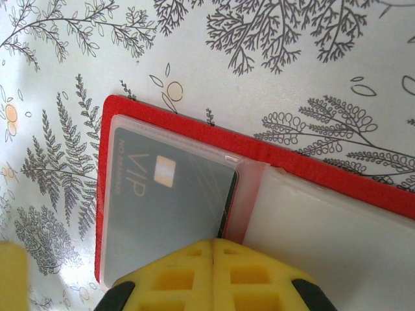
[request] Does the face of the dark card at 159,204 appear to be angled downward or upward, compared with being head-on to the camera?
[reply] downward
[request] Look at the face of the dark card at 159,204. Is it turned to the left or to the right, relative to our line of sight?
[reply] to the left
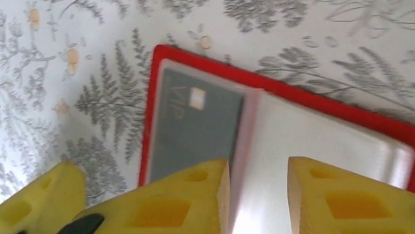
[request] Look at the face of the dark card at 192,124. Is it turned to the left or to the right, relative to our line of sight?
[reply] to the left
